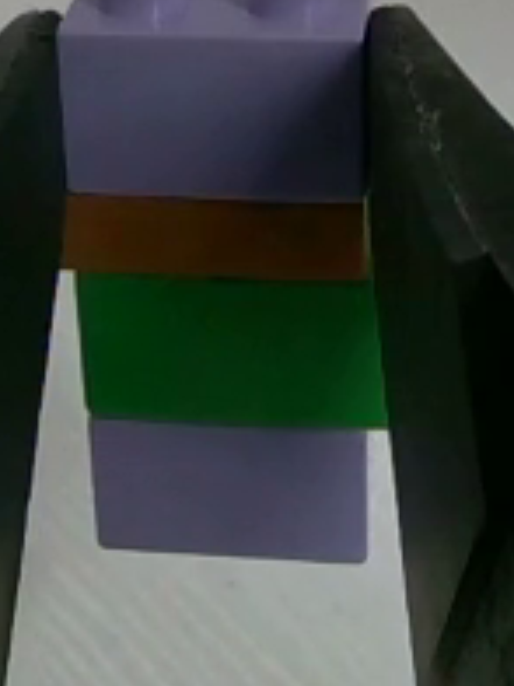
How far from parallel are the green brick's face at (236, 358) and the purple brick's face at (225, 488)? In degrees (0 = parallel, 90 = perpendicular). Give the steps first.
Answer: Normal (right, down, forward): (-0.09, 0.63, -0.77)
Other normal: (-0.10, 0.64, -0.76)
Result: 1 deg
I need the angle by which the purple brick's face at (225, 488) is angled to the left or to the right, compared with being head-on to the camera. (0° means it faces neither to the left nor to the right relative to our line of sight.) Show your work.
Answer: Normal (right, down, forward): (-0.10, 0.64, -0.76)
Result: 10 deg to the left
